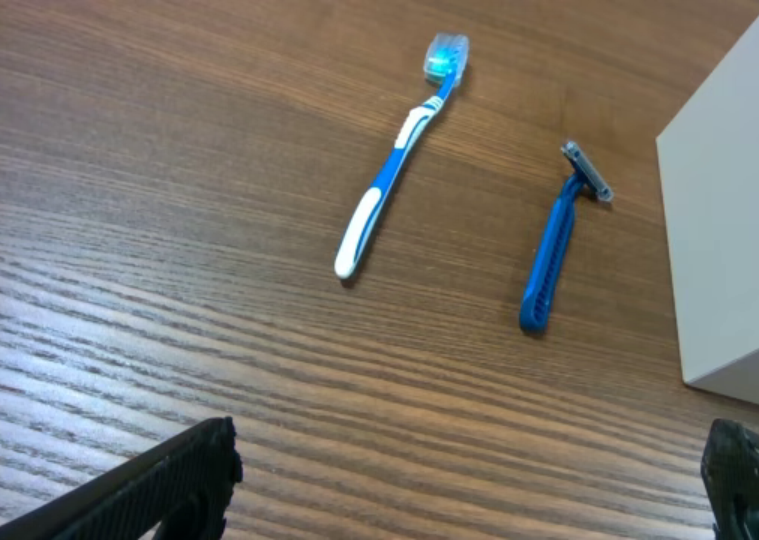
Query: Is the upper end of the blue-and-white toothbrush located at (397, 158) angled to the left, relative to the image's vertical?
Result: No
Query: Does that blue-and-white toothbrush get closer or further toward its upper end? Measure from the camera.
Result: Further
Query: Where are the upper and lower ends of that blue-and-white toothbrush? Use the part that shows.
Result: (464, 35) and (334, 275)
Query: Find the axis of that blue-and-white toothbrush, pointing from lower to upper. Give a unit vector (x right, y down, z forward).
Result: (0.36, -0.77, 0.53)
